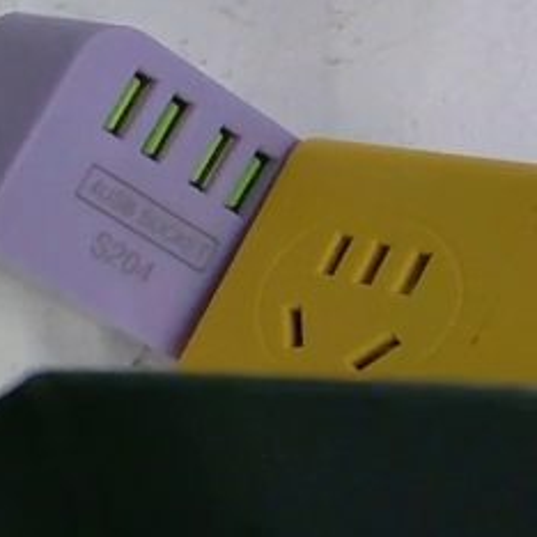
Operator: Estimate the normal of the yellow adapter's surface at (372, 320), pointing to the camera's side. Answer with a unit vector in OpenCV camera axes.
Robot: x=-0.54, y=-0.40, z=-0.74
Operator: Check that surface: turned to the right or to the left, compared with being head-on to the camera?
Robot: Left.
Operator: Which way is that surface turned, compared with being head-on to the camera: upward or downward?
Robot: Up.
